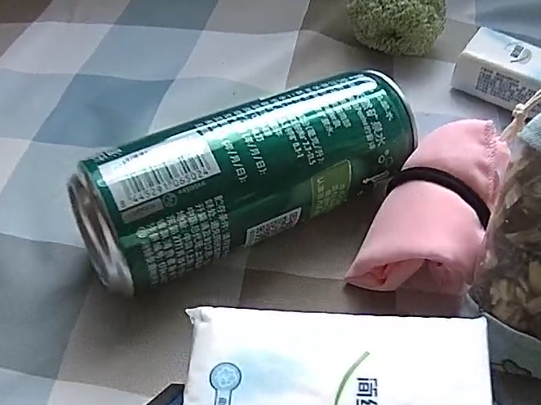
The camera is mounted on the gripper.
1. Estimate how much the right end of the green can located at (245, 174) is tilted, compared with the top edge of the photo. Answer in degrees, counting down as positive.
-24
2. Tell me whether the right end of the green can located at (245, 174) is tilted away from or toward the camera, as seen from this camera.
away
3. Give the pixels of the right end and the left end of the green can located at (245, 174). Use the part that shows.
(409, 105) and (85, 250)
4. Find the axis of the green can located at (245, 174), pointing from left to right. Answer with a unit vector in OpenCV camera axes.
(0.83, -0.40, 0.39)
